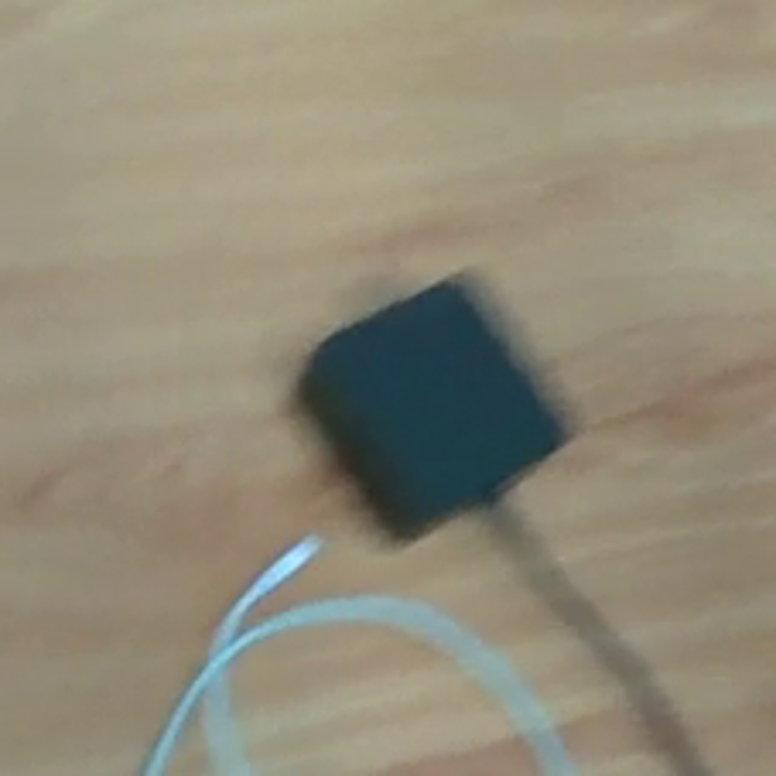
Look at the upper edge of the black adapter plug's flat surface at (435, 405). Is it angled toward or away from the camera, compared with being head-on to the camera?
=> Away from the camera
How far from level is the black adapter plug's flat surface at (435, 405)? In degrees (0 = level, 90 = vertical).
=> 1°
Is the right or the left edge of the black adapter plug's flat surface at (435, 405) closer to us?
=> The left edge
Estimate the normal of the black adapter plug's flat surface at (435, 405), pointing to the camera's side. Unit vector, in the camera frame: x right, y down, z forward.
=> x=0.34, y=-0.43, z=-0.84
